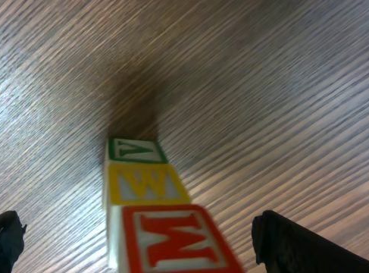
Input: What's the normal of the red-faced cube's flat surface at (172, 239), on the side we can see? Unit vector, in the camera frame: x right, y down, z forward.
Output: (0.12, -0.92, -0.36)
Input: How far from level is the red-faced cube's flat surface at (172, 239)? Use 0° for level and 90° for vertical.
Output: 90 degrees
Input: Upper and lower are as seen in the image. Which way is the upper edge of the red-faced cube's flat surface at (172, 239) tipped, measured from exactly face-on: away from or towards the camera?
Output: Away
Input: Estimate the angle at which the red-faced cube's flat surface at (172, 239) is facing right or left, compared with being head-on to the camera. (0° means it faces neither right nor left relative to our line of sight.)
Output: Right by 10 degrees
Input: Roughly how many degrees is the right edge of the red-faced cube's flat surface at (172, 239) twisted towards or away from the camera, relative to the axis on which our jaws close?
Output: Away by 3 degrees
